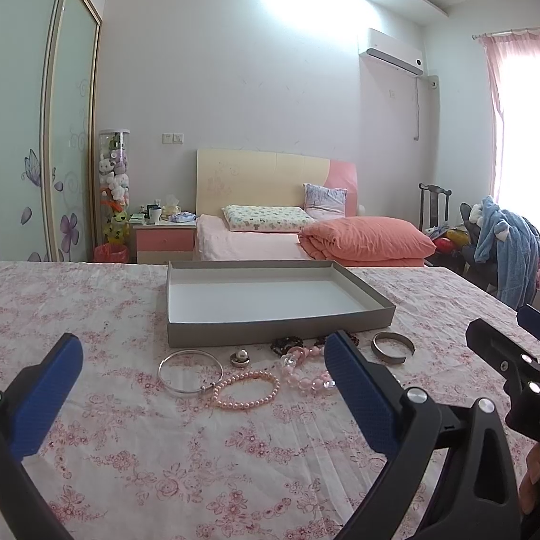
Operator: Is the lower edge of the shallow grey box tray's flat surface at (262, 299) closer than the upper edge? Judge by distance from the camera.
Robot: yes
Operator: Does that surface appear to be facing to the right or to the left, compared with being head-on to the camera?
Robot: right
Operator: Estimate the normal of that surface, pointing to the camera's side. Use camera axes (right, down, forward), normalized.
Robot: [0.11, -0.92, -0.37]
